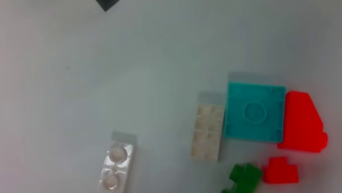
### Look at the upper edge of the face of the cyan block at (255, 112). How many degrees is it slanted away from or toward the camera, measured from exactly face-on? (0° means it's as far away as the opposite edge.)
6° away from the camera

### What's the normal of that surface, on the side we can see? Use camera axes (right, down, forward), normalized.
(-0.06, -0.14, -0.99)

